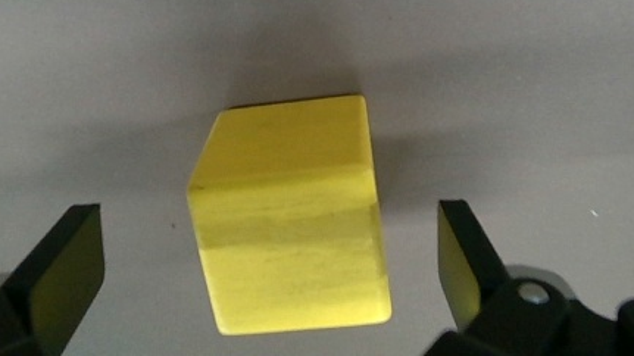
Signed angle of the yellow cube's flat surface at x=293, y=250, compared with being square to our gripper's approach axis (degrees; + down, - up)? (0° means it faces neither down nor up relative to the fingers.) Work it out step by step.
Normal (right, down, forward): x=-0.04, y=0.52, z=-0.85
Fingers: x=-0.02, y=-0.40, z=0.92
Result: 8
